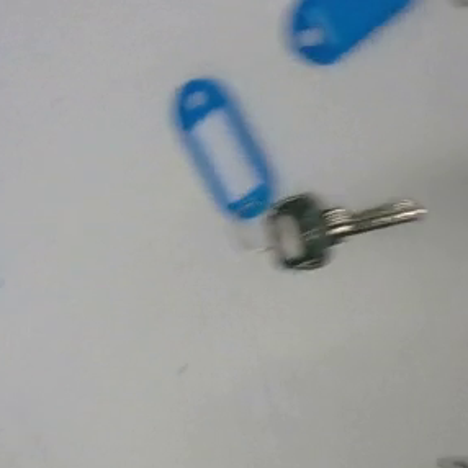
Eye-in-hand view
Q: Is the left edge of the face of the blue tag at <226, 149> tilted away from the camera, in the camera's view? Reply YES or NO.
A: YES
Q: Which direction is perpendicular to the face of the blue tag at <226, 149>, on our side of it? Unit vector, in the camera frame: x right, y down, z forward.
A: (-0.50, -0.07, -0.86)
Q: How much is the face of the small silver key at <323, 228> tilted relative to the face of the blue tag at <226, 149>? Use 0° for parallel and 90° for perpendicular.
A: 1 deg
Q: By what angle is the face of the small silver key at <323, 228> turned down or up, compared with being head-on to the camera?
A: 5 deg up
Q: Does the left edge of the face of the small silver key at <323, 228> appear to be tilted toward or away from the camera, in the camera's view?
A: away from the camera
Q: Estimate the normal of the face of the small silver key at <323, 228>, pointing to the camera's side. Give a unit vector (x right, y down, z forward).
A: (-0.50, -0.06, -0.87)
